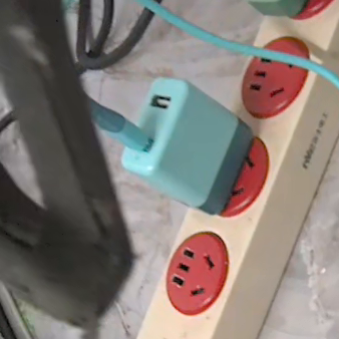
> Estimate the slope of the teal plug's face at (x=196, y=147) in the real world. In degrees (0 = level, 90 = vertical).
88°
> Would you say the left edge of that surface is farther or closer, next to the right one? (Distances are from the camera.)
Closer
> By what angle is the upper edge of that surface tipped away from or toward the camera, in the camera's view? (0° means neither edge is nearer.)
8° toward the camera
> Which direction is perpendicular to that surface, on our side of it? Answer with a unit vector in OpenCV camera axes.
(0.58, 0.14, -0.80)
